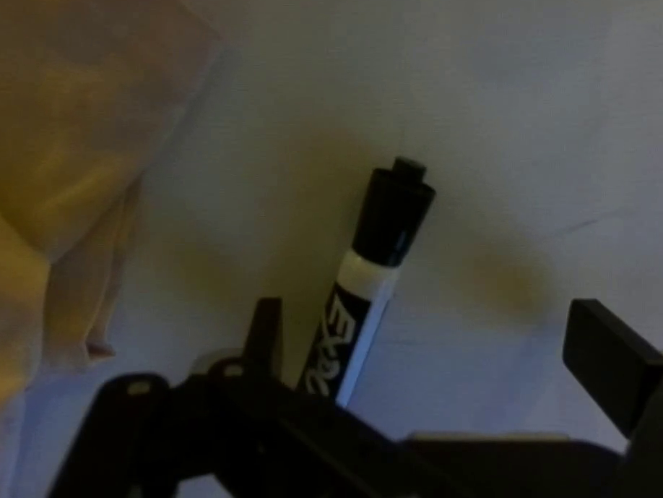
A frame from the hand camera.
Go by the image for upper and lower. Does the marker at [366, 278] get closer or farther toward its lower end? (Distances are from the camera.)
Farther.
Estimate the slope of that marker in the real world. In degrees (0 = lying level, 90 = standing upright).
0°.
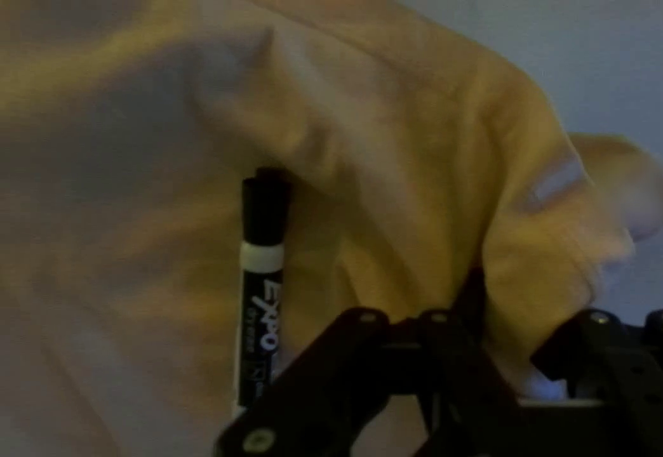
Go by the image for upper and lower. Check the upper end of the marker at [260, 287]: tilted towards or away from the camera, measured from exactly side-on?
Towards.
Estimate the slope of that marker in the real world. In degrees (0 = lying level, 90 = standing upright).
4°.
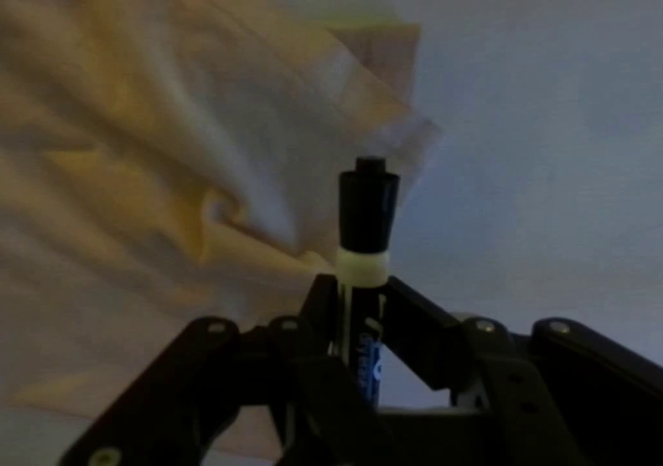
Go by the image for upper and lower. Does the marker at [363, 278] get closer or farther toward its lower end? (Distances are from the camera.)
Farther.
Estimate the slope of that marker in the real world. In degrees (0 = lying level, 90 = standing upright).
5°.
